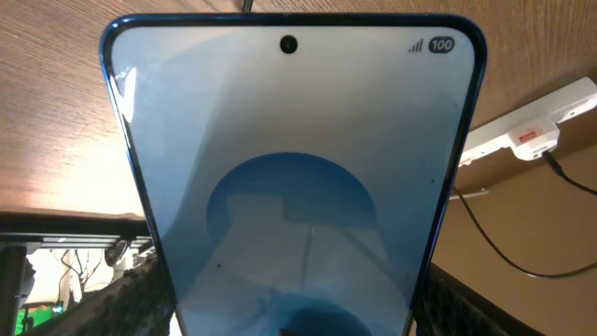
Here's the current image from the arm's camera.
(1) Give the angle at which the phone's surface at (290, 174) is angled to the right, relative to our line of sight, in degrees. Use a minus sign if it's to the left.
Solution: -3
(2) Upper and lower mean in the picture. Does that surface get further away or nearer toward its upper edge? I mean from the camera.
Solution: Nearer.
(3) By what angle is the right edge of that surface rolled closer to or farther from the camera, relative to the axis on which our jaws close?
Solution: Closer to the camera by 1 degree.
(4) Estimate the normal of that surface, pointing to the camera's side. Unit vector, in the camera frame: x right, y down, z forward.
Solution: (-0.02, 0.43, -0.90)
